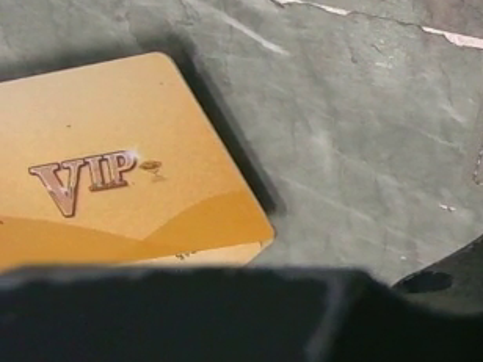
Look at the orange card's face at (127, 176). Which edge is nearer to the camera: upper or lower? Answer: the upper edge
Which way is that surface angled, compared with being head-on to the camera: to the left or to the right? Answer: to the left
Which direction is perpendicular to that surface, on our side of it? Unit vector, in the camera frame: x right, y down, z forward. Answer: [-0.46, 0.56, -0.69]
